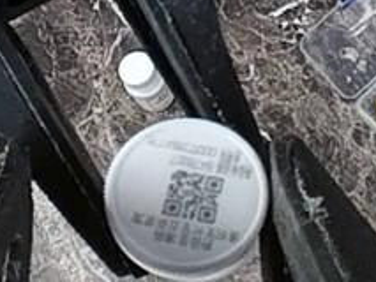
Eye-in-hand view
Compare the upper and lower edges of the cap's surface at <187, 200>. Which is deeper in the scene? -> the upper edge
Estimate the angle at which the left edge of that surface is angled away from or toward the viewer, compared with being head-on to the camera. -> away from the viewer by 1°
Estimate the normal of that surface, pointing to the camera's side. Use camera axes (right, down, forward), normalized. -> x=-0.01, y=-0.24, z=-0.97
